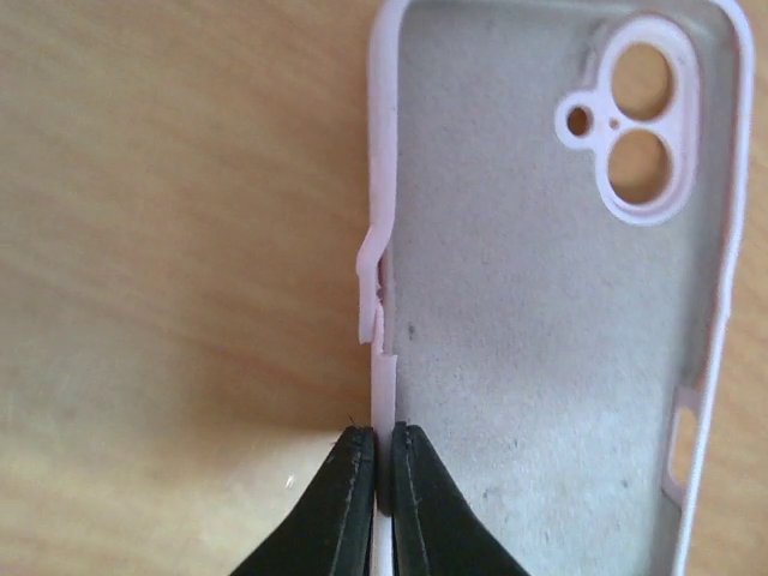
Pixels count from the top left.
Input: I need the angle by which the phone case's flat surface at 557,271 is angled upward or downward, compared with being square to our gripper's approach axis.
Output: Up by 14 degrees
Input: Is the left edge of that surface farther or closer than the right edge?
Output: Closer
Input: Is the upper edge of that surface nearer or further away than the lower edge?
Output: Nearer
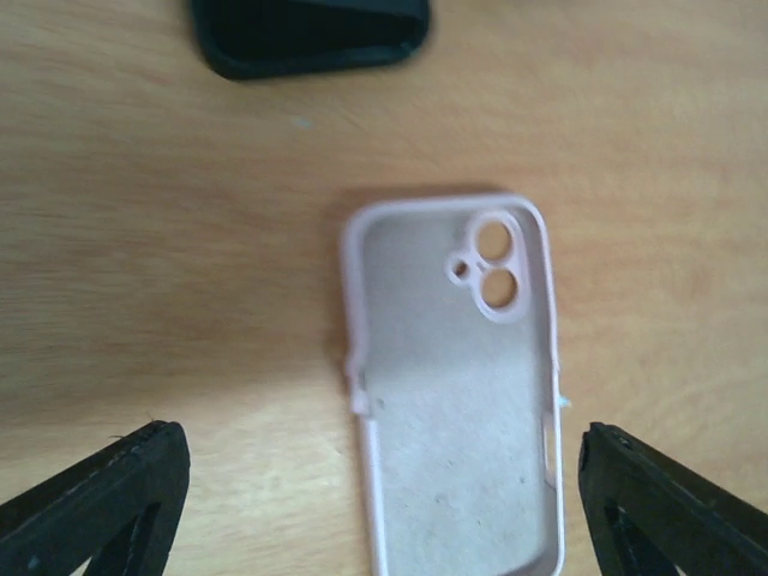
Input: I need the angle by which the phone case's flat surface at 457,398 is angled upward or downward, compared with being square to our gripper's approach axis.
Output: Up by 24 degrees
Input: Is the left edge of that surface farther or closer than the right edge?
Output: Closer
